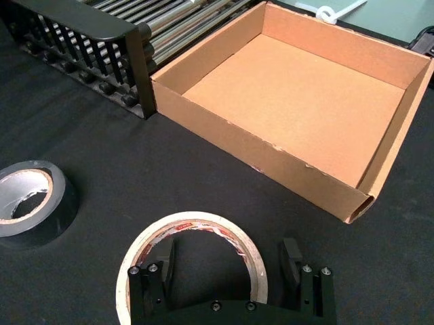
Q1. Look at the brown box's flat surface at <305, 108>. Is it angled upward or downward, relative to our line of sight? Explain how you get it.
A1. Normal (right, down, forward): (0.02, -0.60, -0.80)
Result: up

